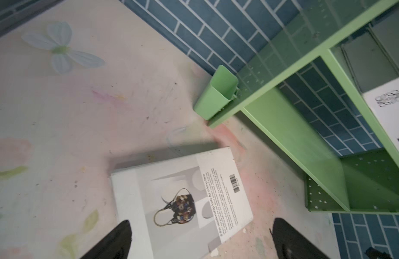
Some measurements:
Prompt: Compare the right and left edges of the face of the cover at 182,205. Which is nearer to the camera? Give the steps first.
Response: Normal (right, down, forward): [0.51, -0.39, -0.77]
Result: left

